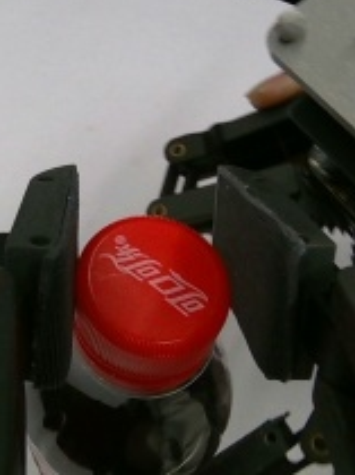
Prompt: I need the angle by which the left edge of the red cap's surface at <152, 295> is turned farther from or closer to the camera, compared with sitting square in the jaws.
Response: 4 deg closer

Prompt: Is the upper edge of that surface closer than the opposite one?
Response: no

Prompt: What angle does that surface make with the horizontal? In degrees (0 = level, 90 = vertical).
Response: 3 deg

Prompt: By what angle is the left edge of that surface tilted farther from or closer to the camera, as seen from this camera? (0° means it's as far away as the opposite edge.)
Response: 9 deg closer

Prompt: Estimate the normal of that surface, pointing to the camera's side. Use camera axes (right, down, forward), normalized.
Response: (0.18, -0.51, -0.84)

